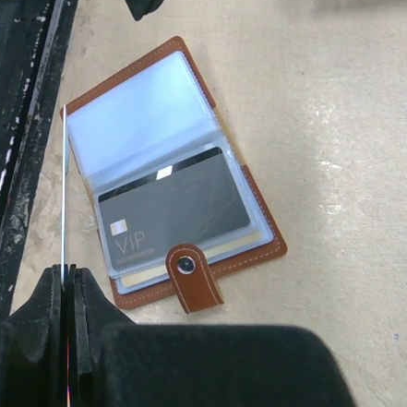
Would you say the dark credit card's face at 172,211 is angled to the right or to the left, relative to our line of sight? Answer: left
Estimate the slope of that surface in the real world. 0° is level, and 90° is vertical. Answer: 1°
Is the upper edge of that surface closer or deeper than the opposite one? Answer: deeper
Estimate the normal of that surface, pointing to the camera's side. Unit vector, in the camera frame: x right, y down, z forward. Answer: [-0.23, -0.32, -0.92]
